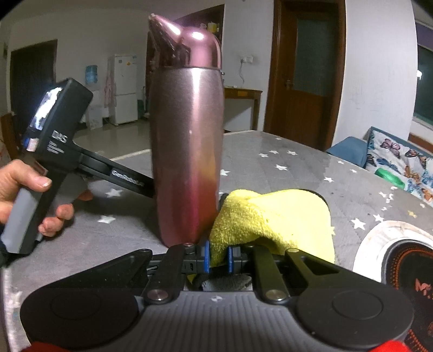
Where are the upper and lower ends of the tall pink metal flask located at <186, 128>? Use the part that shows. <192, 13> and <187, 246>
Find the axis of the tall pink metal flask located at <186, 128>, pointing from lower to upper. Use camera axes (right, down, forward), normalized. (0.05, -0.94, -0.34)
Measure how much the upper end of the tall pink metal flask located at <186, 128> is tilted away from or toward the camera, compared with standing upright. 8 degrees away.
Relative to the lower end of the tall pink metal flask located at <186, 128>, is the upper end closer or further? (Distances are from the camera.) Closer.
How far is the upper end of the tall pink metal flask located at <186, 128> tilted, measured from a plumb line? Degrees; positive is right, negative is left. 0
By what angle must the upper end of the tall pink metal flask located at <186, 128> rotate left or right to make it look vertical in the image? Turn it 1 degree left.
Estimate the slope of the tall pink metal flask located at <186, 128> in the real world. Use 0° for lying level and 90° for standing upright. 82 degrees.
